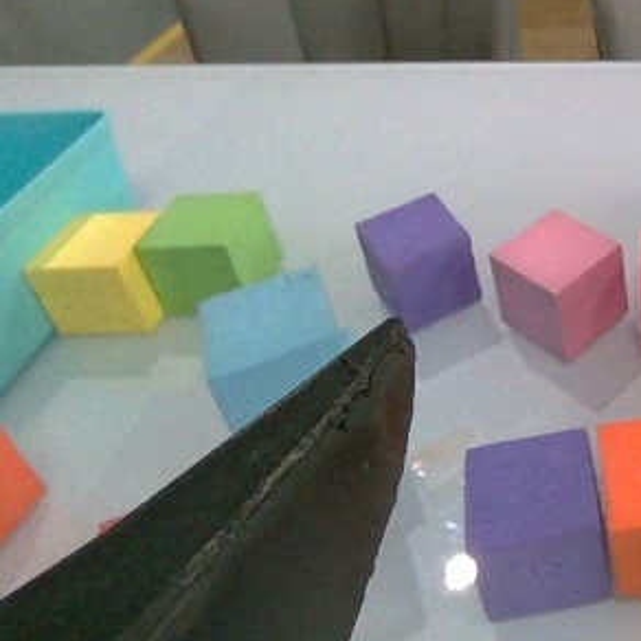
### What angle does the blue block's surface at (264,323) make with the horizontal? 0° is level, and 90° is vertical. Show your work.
Normal (right, down, forward): (-0.25, -0.71, -0.66)
Up: (-0.27, -0.74, -0.62)
Result: 3 deg

